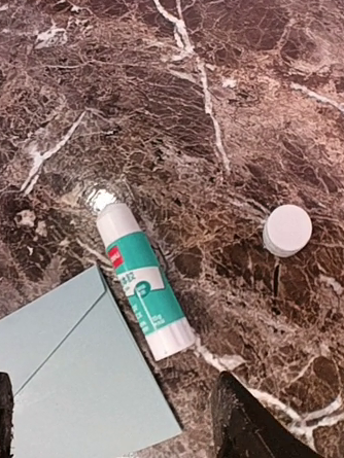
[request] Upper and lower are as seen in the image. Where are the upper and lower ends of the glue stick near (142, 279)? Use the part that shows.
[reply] (108, 205) and (177, 352)
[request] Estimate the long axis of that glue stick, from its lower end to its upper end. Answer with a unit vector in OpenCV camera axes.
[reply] (-0.45, -0.86, 0.26)
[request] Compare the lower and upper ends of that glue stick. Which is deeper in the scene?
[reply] the upper end
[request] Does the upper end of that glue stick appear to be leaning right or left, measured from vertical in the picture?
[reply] left
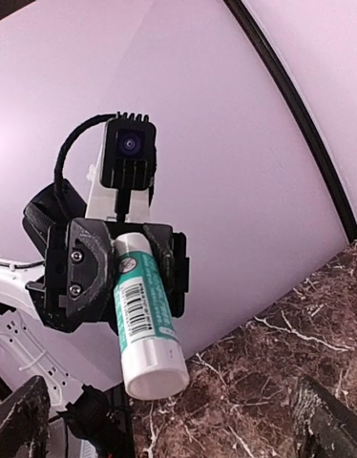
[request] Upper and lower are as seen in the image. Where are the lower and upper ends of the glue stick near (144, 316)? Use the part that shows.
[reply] (159, 398) and (131, 232)
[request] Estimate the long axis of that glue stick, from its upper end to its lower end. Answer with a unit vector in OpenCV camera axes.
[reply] (0.20, 0.58, -0.79)
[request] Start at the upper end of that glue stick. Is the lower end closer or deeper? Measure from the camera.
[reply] closer
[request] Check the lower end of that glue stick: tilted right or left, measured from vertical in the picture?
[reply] right
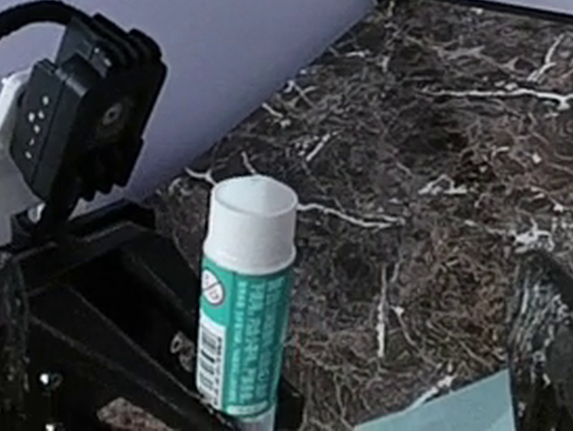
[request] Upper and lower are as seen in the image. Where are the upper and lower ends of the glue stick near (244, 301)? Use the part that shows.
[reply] (256, 175) and (231, 428)
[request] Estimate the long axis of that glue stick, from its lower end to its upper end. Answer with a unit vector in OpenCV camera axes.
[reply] (0.10, -0.90, -0.43)
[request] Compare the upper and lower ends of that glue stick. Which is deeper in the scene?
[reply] the lower end
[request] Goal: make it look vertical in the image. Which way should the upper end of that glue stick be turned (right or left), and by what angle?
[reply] turn it left by 6°
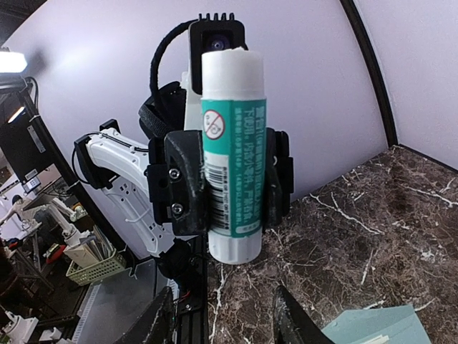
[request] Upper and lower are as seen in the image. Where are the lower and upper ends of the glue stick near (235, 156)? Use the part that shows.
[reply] (237, 264) and (231, 48)
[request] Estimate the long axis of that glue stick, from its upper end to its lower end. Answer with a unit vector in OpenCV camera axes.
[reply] (0.03, 0.94, 0.33)
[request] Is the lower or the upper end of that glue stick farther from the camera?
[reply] the lower end
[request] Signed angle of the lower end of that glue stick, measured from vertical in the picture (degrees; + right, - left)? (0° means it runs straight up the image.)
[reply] 1
